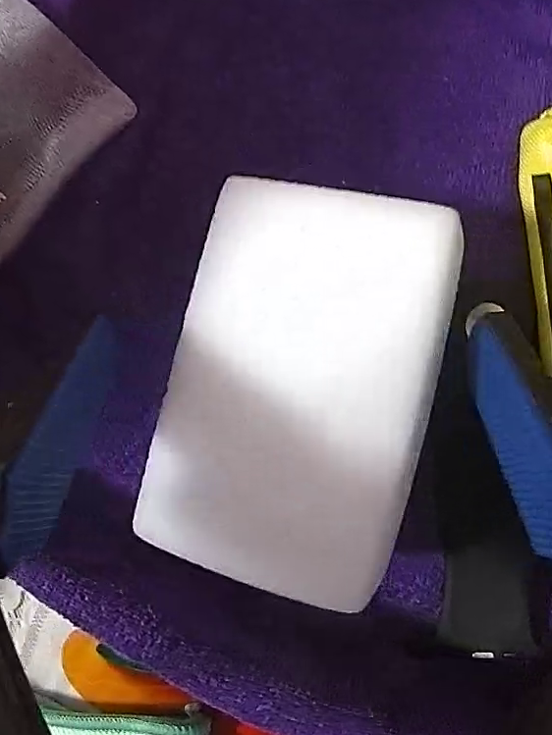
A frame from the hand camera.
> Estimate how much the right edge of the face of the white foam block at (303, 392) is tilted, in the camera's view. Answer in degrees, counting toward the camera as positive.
12
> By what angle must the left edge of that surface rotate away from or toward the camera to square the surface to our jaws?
Turn it toward the camera by 13 degrees
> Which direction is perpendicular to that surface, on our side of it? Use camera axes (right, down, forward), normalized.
[-0.24, -0.03, -0.97]
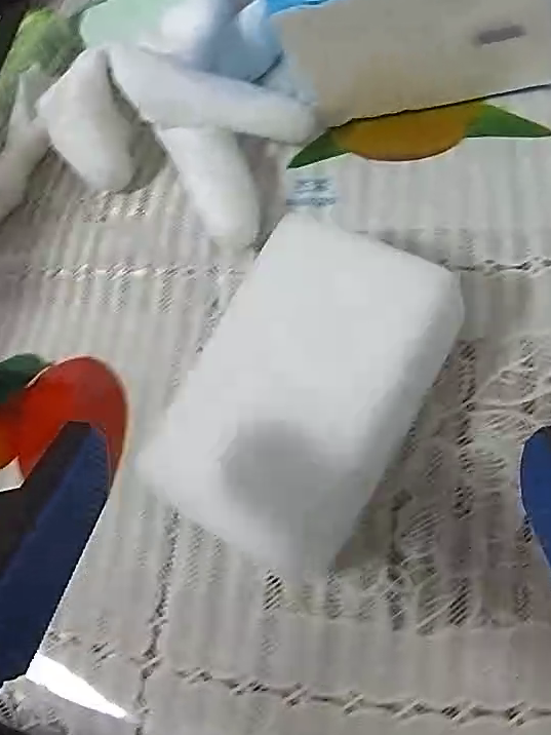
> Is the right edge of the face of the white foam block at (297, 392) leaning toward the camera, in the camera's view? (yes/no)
Yes
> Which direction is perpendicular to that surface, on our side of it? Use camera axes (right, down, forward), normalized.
[-0.28, -0.31, -0.91]
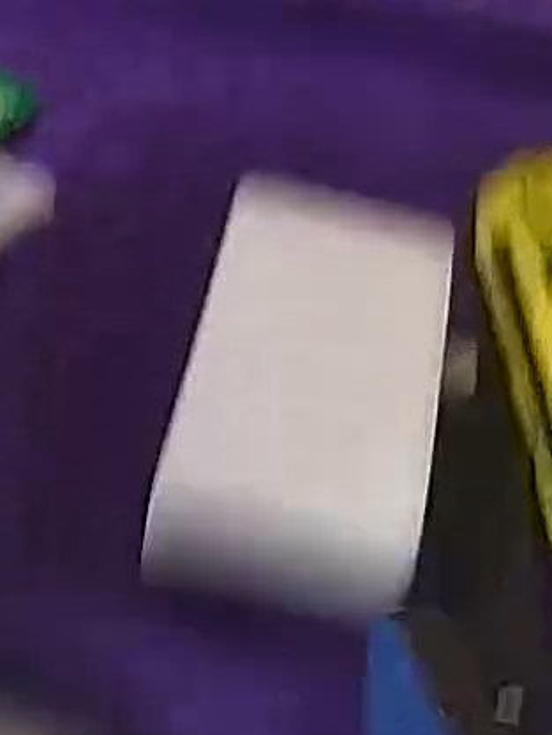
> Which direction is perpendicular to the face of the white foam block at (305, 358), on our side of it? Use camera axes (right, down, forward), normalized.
[0.00, -0.55, -0.83]
